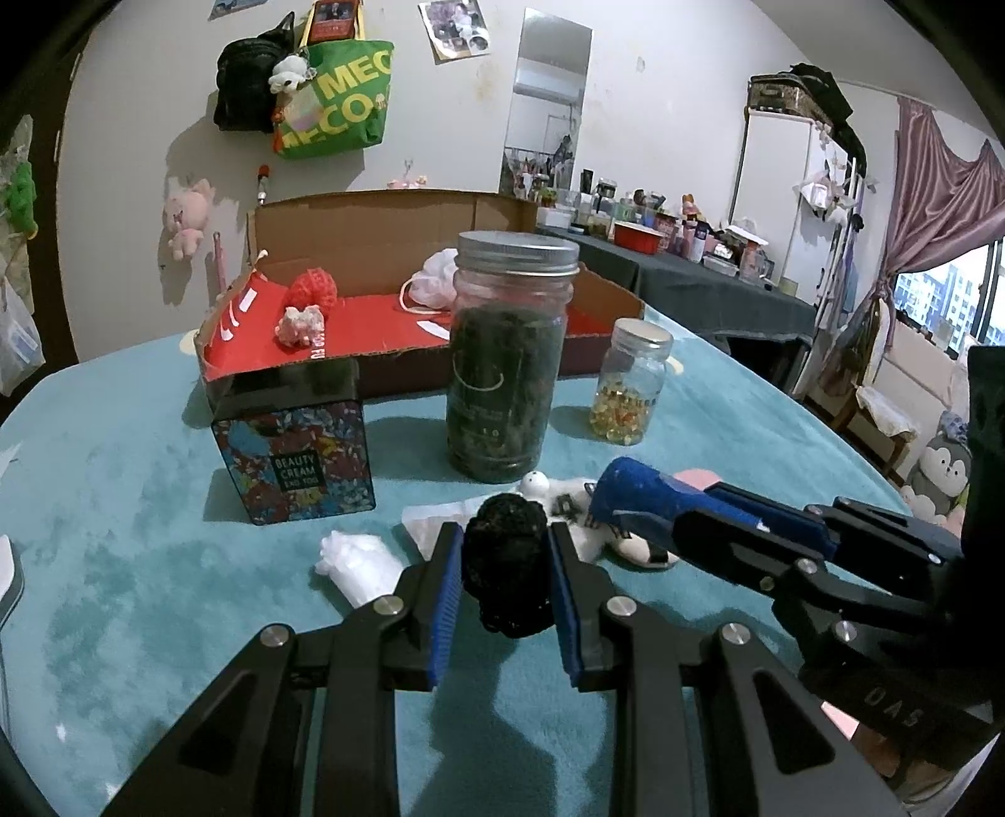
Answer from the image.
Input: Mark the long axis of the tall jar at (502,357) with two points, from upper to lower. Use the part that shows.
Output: (511,231) and (494,484)
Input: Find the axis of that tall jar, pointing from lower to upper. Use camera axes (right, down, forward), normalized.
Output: (0.06, -0.85, -0.52)
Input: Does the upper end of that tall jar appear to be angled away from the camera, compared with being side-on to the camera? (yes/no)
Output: no
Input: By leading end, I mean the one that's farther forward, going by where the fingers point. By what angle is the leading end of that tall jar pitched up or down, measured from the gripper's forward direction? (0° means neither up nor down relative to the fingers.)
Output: down by 70 degrees
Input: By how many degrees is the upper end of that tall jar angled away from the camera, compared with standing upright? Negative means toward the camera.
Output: 1
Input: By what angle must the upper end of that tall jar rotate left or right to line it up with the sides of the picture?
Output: turn it left by 4 degrees
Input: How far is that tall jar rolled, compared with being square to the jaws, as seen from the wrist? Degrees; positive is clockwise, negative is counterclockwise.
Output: 3
